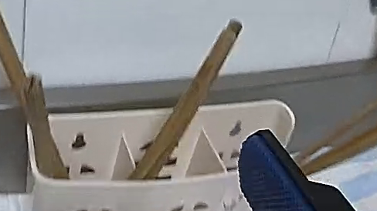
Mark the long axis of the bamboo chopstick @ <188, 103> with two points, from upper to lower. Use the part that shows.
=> <237, 20> and <136, 183>
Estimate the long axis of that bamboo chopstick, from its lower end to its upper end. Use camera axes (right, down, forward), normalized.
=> x=0.46, y=-0.75, z=-0.47
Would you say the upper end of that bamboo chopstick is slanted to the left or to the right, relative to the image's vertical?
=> right
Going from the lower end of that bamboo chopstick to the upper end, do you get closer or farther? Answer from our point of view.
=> closer
